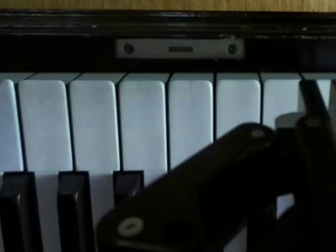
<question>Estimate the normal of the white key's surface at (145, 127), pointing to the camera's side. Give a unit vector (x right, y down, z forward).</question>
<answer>(-0.12, 0.35, -0.93)</answer>
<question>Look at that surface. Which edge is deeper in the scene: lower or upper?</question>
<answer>lower</answer>
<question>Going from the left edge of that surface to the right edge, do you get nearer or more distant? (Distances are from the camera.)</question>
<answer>nearer</answer>
